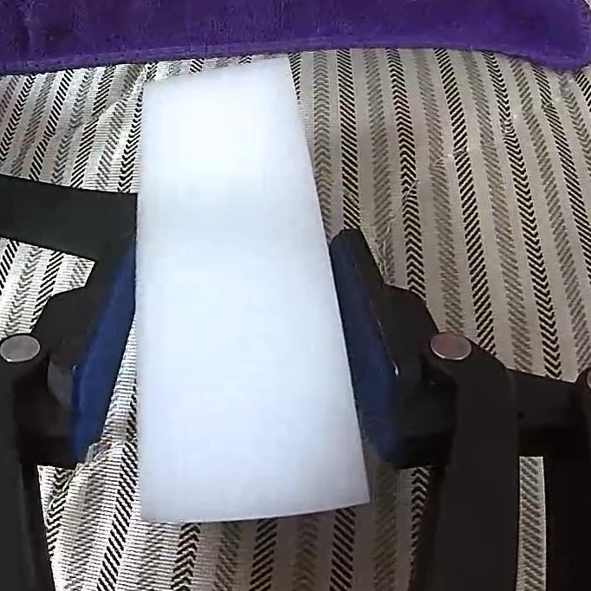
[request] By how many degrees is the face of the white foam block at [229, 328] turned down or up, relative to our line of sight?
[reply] up by 16 degrees
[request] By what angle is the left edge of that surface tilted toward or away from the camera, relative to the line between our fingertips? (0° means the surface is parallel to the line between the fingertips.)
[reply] away from the camera by 8 degrees
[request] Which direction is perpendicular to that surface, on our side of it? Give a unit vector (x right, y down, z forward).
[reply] x=-0.03, y=-0.33, z=-0.94
